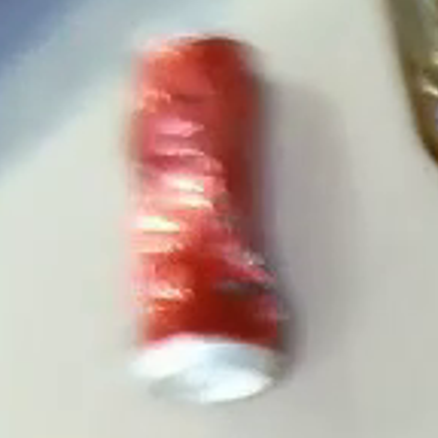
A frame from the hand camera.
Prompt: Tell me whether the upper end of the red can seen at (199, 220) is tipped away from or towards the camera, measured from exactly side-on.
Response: Away

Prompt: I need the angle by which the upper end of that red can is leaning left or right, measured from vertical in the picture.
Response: 3 degrees left

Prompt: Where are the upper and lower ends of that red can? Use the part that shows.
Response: (195, 37) and (215, 402)

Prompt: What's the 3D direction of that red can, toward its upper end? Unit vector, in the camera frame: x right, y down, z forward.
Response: [-0.07, -0.94, 0.34]

